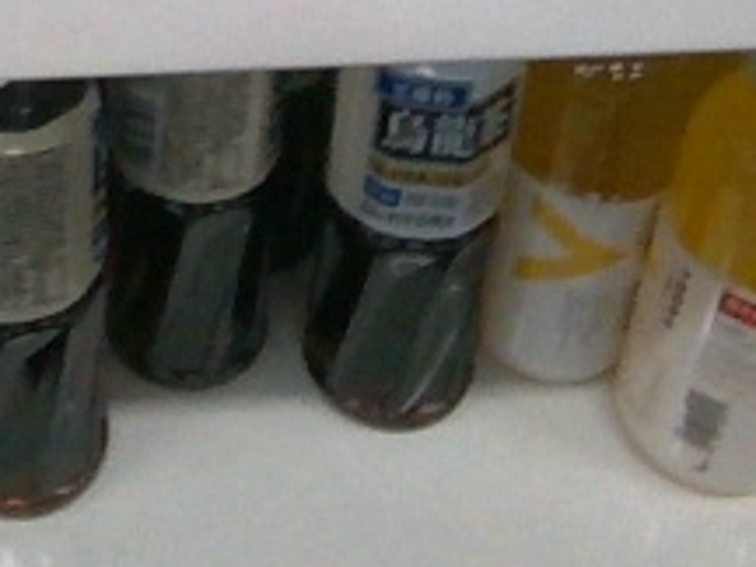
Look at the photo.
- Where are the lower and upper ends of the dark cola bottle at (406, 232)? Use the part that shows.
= (374, 426) and (436, 47)
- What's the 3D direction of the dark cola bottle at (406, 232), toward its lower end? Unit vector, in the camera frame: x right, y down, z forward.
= (-0.12, 0.68, 0.72)
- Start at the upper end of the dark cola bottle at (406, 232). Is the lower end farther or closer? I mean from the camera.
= Farther
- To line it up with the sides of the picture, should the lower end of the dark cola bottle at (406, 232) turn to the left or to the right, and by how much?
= Turn it 9° to the right
